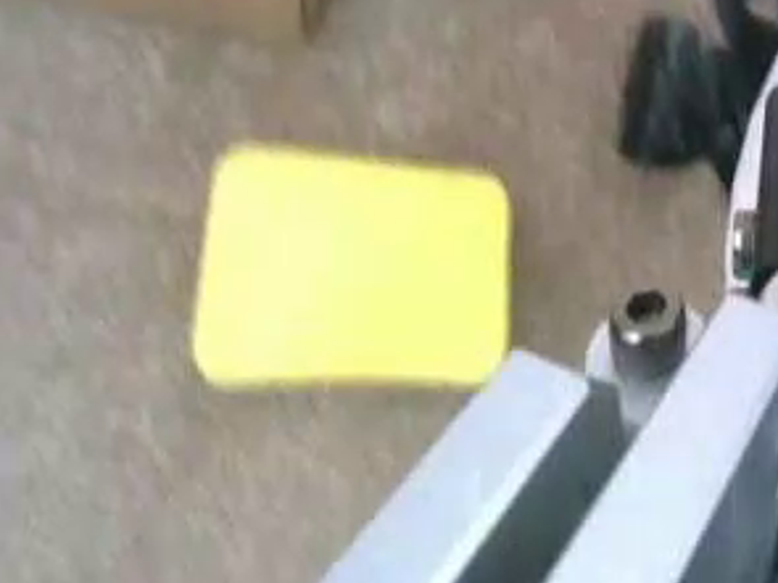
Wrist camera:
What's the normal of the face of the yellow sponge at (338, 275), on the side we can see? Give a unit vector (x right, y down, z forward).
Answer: [0.08, -0.14, -0.99]
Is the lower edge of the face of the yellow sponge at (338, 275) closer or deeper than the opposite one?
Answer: Closer.
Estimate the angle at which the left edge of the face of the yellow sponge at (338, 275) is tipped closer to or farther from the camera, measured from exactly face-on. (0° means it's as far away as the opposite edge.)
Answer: Closer by 2°.
